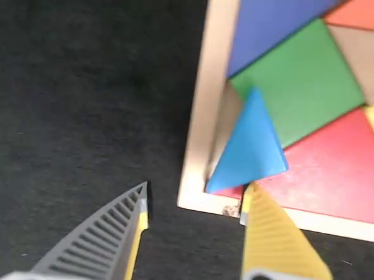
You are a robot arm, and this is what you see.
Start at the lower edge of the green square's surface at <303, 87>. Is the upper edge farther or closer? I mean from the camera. closer
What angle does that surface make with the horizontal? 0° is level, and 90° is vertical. 2°
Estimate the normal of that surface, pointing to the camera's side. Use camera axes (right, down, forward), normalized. [-0.06, 0.38, -0.92]
